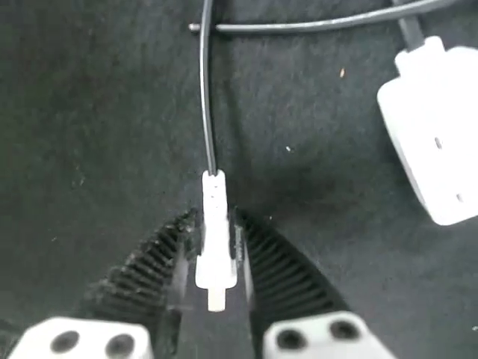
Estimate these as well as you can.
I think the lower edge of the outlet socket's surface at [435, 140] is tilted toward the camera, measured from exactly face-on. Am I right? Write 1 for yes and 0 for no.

0

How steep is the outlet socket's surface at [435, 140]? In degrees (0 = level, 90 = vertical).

14 degrees

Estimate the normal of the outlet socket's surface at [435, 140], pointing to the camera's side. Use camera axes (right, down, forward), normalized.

x=-0.18, y=0.33, z=-0.93

